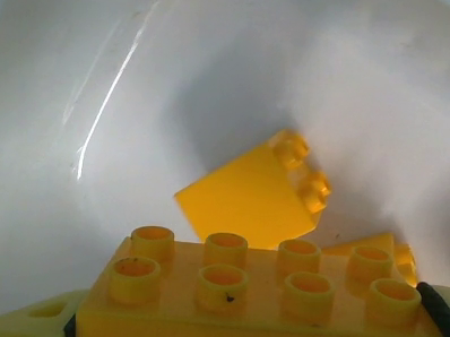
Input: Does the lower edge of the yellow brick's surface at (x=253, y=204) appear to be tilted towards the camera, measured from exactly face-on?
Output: Nope.
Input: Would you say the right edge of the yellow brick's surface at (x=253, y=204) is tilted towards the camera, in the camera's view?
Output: Yep.
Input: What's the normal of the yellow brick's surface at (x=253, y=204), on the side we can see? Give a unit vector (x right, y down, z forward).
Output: (-0.32, 0.21, -0.92)
